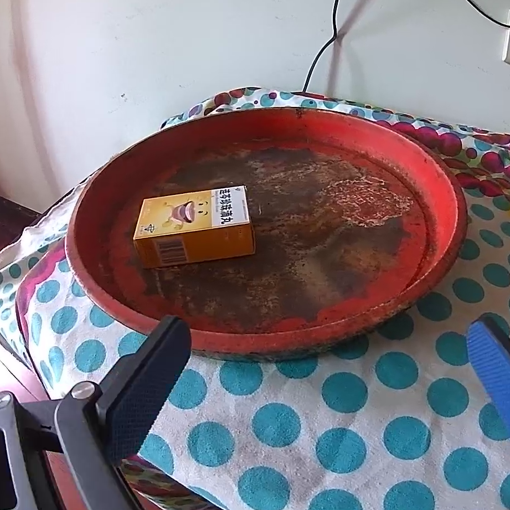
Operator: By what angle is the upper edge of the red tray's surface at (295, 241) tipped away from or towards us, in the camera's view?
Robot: away from us by 49 degrees
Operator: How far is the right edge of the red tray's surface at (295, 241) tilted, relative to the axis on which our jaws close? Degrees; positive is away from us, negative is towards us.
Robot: 2
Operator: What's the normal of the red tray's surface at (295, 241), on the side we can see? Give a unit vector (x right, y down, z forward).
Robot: (-0.09, -0.73, -0.68)
